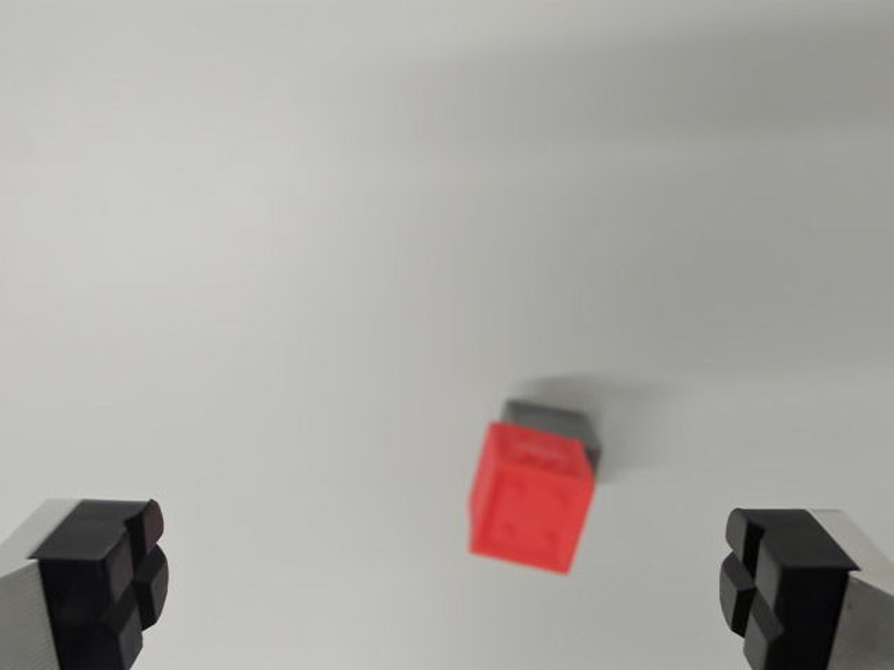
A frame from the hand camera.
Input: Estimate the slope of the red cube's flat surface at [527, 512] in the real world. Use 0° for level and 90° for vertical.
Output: 4°.
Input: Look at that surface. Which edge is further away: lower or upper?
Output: Lower.
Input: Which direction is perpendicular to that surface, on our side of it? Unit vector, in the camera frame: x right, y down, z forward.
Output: x=-0.04, y=0.24, z=-0.97
